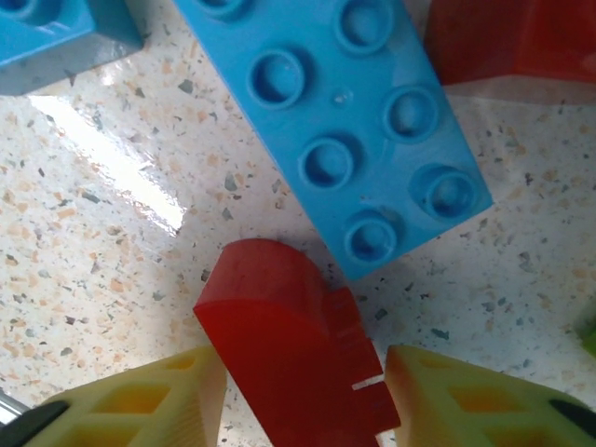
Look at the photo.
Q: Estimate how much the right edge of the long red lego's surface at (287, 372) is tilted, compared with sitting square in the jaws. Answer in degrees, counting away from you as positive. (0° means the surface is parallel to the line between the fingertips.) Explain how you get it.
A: Normal (right, down, forward): x=-0.06, y=0.37, z=-0.93
Line between the fingertips: x=1.00, y=-0.01, z=-0.01
Result: -3
